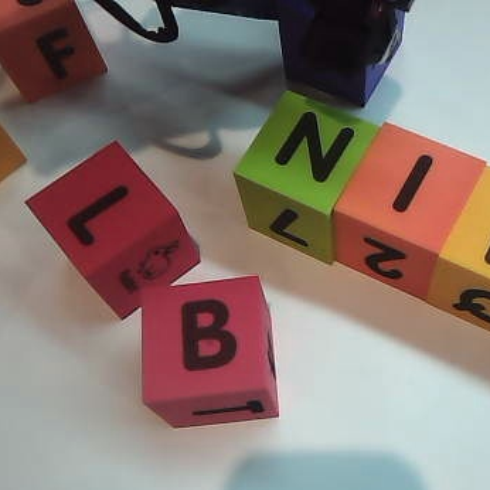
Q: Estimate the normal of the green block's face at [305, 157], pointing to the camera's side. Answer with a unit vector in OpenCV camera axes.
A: [-0.15, -0.47, -0.87]
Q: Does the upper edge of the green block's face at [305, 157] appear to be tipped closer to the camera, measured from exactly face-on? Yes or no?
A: No.
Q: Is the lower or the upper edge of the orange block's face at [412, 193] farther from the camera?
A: Upper.
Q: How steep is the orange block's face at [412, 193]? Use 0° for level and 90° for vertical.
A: 1°.
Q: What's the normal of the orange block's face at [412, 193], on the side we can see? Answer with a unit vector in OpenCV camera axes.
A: [-0.14, -0.46, -0.88]
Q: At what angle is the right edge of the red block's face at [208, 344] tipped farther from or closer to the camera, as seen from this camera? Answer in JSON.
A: {"direction": "closer", "degrees": 12}
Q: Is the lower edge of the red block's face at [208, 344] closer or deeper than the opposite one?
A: Closer.
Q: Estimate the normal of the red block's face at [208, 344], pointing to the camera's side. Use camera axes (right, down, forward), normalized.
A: [-0.14, -0.47, -0.87]
